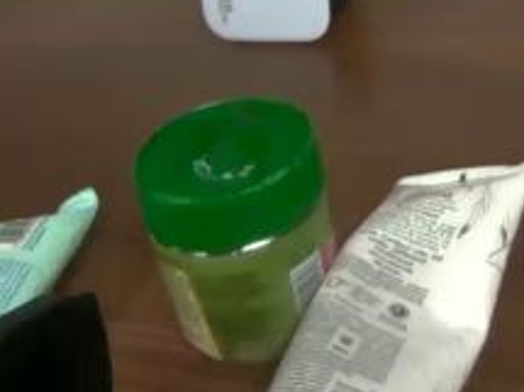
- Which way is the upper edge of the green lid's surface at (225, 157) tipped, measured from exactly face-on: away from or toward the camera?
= away from the camera
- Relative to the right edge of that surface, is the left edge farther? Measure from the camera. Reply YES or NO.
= YES
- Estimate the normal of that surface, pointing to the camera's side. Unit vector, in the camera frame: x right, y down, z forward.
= x=-0.21, y=-0.75, z=-0.63
